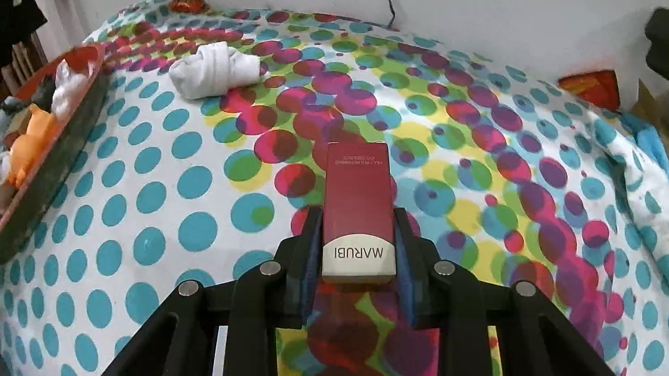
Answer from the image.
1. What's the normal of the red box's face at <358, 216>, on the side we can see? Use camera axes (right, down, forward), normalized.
x=-0.06, y=-0.51, z=-0.86
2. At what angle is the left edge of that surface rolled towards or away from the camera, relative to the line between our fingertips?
0°
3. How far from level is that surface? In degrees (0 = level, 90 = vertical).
3°
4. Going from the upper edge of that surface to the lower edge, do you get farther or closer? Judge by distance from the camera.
Closer
